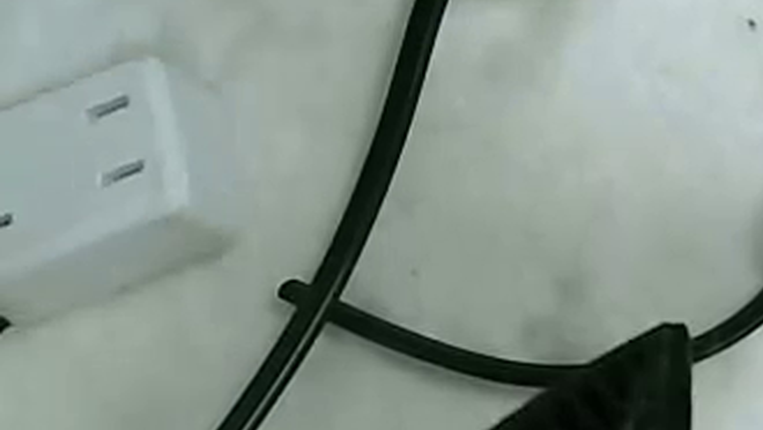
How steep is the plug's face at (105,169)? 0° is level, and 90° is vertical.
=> 2°.
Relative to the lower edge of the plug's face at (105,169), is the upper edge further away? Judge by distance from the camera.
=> Yep.
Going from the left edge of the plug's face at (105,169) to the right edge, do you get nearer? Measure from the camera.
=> Yep.
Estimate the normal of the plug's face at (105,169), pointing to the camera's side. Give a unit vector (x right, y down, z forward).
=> x=-0.32, y=-0.27, z=-0.91
